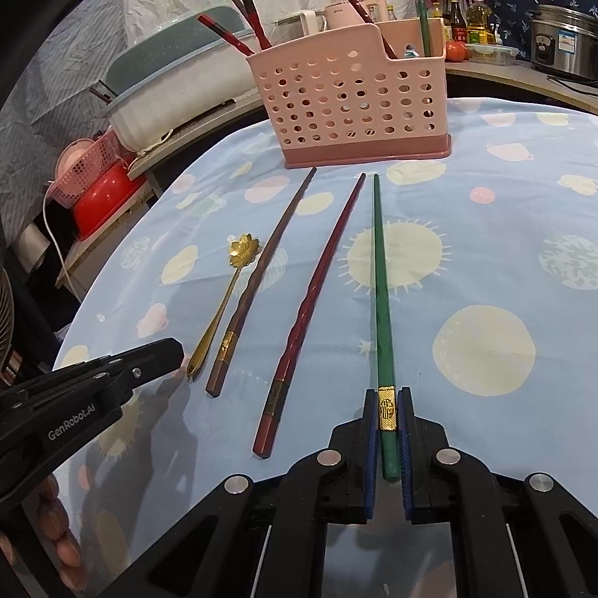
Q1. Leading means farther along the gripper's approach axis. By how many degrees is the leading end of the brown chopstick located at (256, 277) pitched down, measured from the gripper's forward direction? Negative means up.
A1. -42

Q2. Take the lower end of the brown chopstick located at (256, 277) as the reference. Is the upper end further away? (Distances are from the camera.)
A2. yes

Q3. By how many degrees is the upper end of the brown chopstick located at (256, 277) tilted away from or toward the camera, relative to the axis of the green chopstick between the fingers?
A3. toward the camera by 8 degrees

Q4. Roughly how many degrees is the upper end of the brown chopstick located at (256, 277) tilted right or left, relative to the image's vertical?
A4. right by 25 degrees

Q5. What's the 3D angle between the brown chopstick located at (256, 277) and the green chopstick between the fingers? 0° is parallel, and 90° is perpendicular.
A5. 9 degrees

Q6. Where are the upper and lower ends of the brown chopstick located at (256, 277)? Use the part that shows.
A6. (315, 167) and (211, 395)

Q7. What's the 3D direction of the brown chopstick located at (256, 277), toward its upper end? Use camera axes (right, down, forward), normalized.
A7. x=0.25, y=-0.78, z=0.57

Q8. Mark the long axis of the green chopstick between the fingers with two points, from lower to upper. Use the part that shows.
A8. (391, 482) and (376, 174)

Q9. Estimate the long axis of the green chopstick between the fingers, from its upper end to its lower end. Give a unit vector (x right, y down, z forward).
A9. x=-0.14, y=0.73, z=-0.67

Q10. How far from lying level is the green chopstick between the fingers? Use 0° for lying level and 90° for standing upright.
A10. 4 degrees

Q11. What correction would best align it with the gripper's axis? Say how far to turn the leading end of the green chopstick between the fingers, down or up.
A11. turn it down by 37 degrees

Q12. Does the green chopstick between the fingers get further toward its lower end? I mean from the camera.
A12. no

